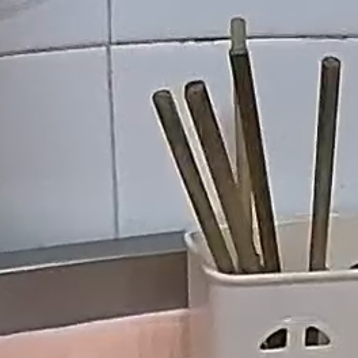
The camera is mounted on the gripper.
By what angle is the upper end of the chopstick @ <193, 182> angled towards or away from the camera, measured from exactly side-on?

38 degrees towards

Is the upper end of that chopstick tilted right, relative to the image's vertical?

no

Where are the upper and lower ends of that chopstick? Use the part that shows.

<158, 90> and <227, 274>

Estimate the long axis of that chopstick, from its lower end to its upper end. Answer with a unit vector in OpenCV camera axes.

(-0.29, -0.75, -0.60)

